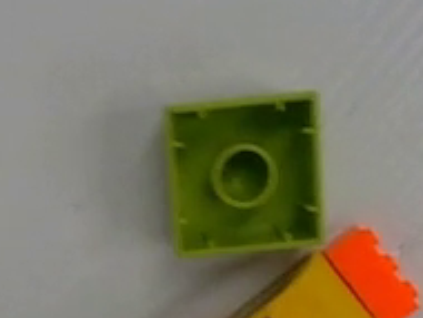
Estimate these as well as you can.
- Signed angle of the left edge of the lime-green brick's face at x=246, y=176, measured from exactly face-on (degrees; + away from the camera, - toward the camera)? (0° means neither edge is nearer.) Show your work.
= Normal (right, down, forward): (0.02, 0.05, -1.00)
Result: -3
